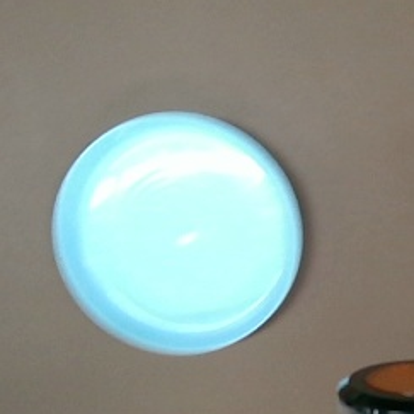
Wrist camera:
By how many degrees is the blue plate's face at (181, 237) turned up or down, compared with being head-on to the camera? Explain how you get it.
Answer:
Normal (right, down, forward): x=-0.31, y=0.09, z=-0.95
Result: 8° down
